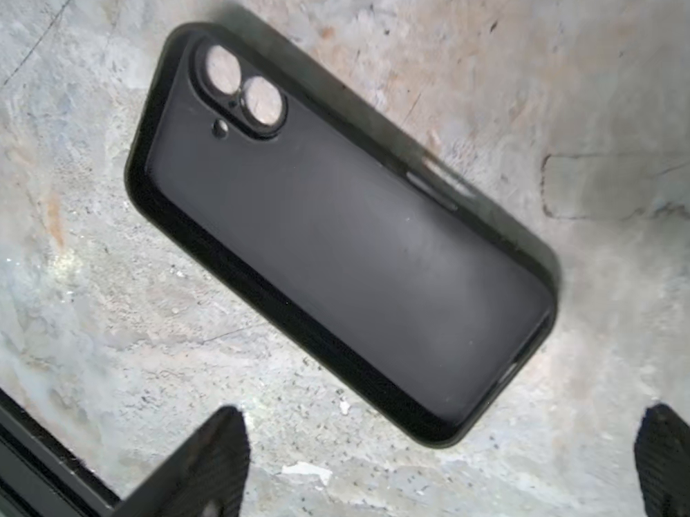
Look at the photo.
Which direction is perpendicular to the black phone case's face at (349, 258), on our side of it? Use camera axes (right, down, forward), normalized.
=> x=-0.40, y=0.35, z=-0.84
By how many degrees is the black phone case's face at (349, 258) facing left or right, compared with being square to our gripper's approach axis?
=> Left by 14°.
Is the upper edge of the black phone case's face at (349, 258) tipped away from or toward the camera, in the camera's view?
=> Toward the camera.
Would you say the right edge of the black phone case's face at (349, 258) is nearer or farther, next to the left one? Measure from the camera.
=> Nearer.
